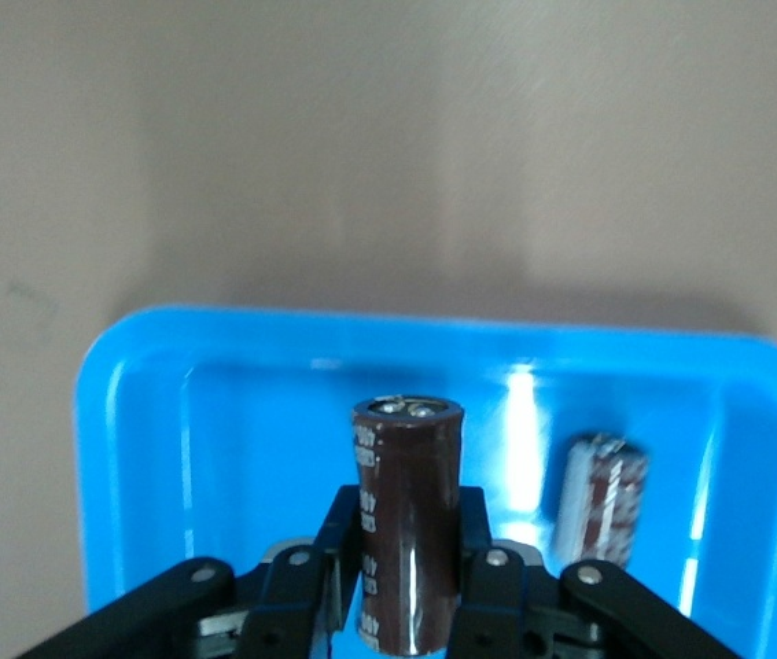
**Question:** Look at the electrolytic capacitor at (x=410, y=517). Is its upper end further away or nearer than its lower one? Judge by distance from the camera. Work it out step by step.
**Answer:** Ends: upper (x=404, y=395); lower (x=416, y=657)
Axis, lower to upper (right, down, forward): x=-0.05, y=-0.99, z=-0.11
Result: Nearer

